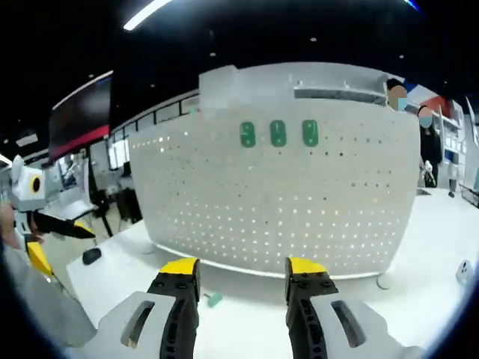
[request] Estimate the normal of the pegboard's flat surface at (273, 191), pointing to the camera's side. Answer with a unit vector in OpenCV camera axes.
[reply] x=-0.34, y=0.24, z=-0.91
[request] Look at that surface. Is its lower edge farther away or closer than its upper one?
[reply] farther away
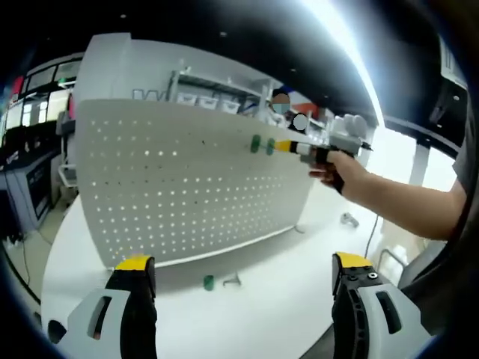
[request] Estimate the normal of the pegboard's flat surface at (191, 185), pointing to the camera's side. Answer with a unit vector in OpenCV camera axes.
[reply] x=0.56, y=0.35, z=-0.75
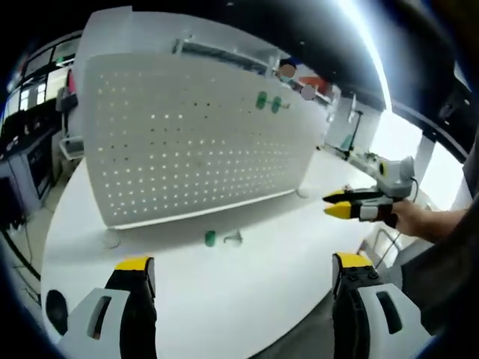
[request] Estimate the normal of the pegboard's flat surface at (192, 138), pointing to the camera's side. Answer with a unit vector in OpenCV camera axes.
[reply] x=0.54, y=0.51, z=-0.68
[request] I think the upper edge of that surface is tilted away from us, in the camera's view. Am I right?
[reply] no
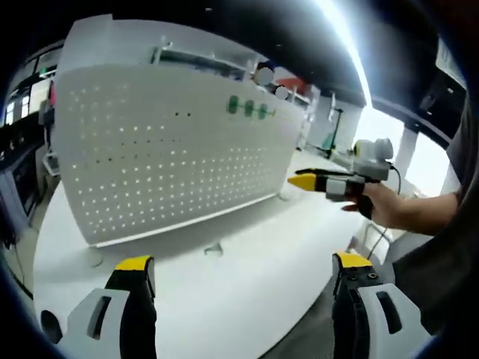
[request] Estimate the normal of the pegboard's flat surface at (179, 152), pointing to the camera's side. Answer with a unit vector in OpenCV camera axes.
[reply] x=0.64, y=0.44, z=-0.63
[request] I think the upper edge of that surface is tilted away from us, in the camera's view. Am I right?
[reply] no
